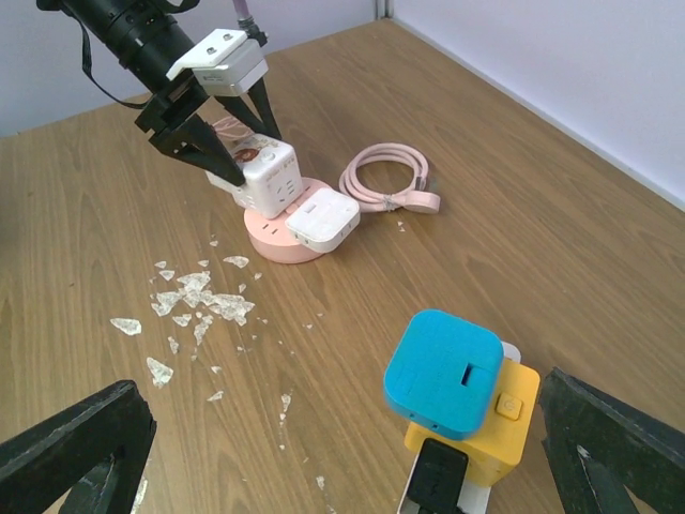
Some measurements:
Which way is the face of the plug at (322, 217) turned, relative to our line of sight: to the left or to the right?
to the left
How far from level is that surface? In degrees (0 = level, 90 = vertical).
1°
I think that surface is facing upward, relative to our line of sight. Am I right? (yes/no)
yes
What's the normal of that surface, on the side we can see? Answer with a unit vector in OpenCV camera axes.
[-0.09, -0.61, -0.78]
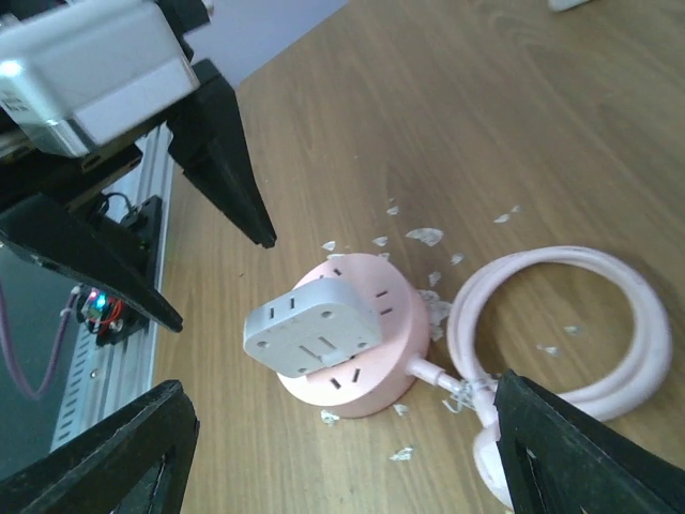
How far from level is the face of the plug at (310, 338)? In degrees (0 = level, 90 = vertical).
86°
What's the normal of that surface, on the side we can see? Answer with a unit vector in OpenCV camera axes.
[0.14, 0.71, -0.69]
